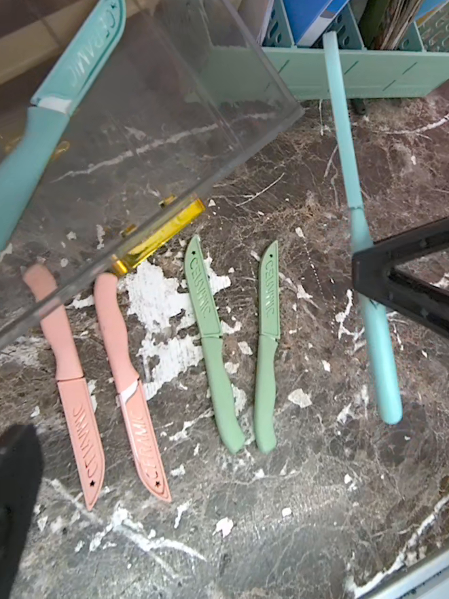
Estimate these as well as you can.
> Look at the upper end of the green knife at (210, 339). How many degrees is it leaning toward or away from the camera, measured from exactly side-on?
0 degrees
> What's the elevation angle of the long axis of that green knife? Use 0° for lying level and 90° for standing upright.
3 degrees
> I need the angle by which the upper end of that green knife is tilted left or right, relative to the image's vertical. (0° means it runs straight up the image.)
left by 11 degrees
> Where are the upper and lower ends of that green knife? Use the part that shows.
(190, 238) and (233, 453)
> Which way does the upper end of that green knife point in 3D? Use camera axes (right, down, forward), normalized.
(-0.23, -0.97, 0.07)
